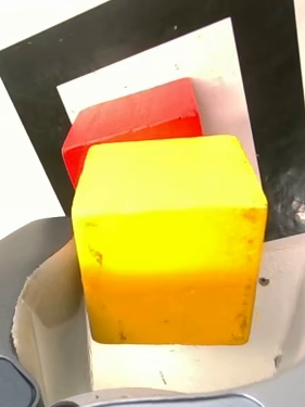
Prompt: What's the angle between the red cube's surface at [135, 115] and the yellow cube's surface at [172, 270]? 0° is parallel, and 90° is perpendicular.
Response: 84 degrees

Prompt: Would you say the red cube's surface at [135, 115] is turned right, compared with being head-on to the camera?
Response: no

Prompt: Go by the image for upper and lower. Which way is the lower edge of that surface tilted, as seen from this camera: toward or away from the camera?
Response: toward

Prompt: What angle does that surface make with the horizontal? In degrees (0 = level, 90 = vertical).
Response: 89 degrees

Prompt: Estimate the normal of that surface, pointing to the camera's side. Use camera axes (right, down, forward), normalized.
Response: [-0.23, -0.85, -0.47]

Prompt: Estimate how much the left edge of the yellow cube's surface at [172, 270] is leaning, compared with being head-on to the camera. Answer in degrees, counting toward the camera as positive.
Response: 3

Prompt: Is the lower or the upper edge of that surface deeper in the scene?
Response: lower

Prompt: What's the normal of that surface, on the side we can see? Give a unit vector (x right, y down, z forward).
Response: [0.01, 0.39, -0.92]

